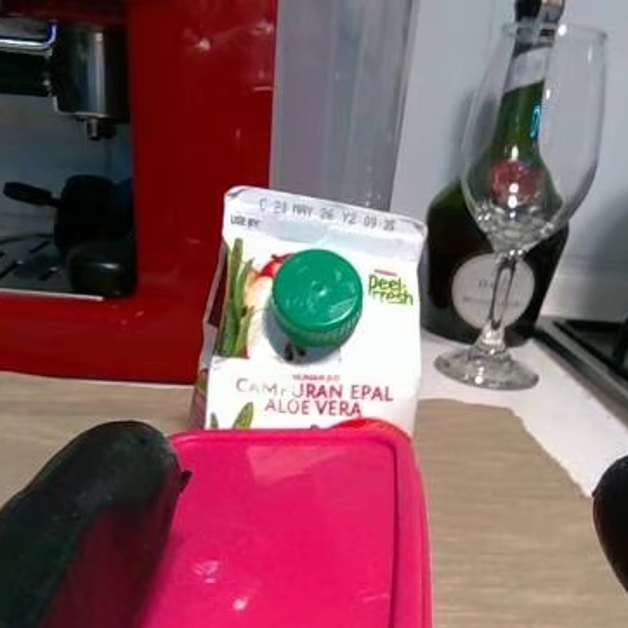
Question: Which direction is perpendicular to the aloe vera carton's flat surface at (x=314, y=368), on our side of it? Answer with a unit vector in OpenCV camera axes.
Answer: x=0.01, y=-0.24, z=-0.97

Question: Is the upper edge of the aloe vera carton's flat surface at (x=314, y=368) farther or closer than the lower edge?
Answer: farther

